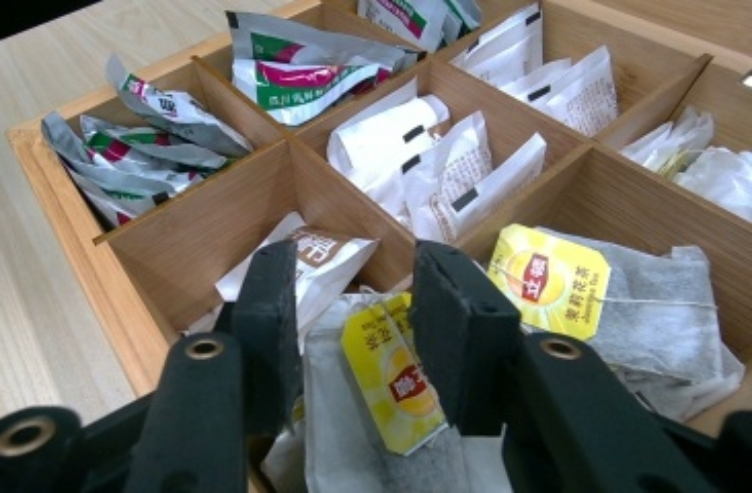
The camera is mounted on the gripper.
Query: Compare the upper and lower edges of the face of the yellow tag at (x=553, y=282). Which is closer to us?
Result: lower
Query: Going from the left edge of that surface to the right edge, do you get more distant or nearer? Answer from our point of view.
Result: more distant
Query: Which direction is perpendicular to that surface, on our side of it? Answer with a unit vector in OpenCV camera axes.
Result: [0.08, -0.31, -0.95]
